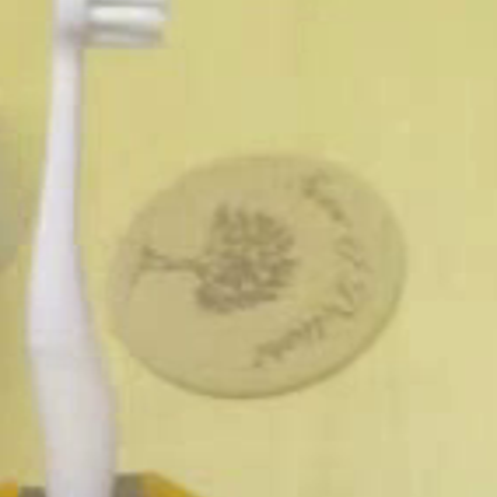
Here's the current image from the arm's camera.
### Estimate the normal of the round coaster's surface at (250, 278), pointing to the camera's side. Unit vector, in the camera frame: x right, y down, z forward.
(-0.12, -0.52, -0.84)

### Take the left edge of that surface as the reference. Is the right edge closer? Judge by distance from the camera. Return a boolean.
True

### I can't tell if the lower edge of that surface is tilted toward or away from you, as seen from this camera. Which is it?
Toward me.

